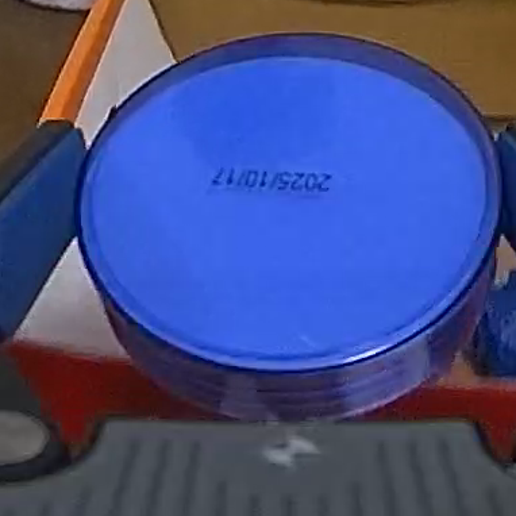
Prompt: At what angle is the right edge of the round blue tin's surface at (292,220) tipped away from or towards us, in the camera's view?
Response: 4° towards us.

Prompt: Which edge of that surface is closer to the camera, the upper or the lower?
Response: The lower edge.

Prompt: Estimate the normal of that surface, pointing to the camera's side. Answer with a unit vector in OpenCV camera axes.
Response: [-0.08, -0.52, -0.85]

